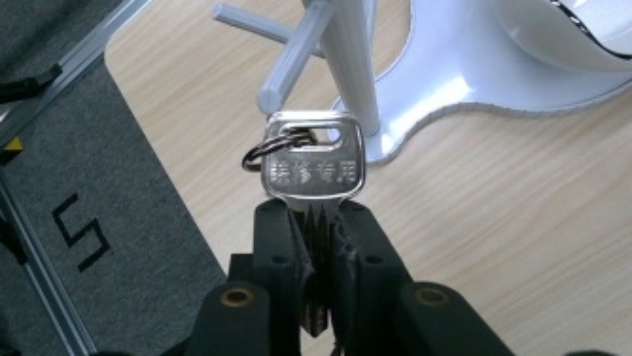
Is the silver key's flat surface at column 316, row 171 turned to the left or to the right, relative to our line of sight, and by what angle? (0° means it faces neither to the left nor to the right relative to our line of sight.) left by 1°
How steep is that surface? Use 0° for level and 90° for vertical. 13°
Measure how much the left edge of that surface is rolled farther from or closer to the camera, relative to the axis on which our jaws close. farther by 6°
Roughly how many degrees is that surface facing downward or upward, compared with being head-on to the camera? up by 1°
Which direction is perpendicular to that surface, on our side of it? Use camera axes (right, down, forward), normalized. (-0.01, 0.00, -1.00)
